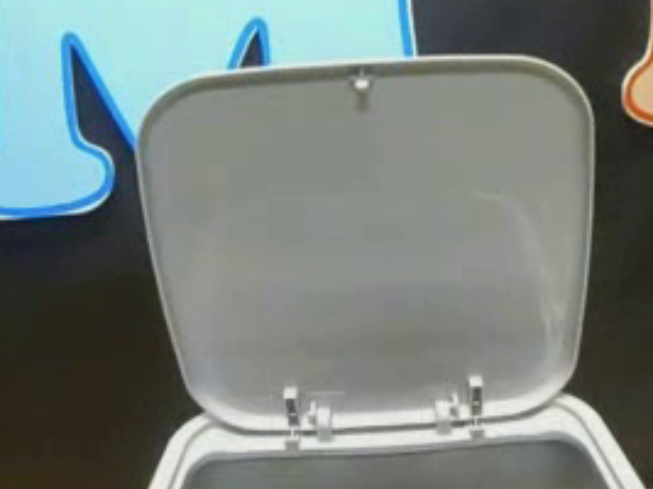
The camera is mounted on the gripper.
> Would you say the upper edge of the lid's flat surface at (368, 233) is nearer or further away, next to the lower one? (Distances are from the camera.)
Nearer.
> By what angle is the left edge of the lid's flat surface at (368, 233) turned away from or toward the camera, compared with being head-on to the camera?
0 deg.
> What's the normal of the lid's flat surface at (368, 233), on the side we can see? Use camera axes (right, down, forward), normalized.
[-0.05, 0.43, -0.90]
